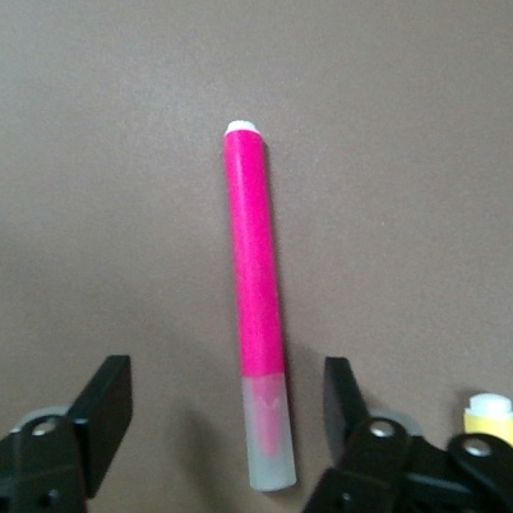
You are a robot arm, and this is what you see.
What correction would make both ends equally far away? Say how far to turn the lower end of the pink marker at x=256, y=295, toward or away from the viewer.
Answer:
Turn it away from the viewer by 7°
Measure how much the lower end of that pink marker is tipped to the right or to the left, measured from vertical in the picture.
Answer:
To the right by 5°
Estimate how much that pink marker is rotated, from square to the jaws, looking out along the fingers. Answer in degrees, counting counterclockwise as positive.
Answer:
4
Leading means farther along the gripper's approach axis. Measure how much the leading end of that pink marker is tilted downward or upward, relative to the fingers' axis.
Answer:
Upward by 69°
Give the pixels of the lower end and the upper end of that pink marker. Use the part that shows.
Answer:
x=273, y=490 and x=241, y=121
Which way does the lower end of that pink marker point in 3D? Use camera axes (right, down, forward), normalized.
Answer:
[0.09, 0.98, -0.19]
